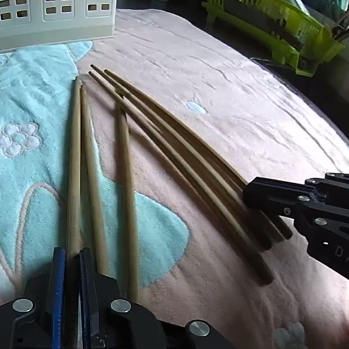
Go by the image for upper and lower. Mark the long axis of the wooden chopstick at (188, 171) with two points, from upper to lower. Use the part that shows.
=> (89, 72) and (270, 282)
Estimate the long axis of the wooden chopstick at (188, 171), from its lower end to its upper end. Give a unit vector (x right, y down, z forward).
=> x=-0.60, y=-0.69, z=0.40
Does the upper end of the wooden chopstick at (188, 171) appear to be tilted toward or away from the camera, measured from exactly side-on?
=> away
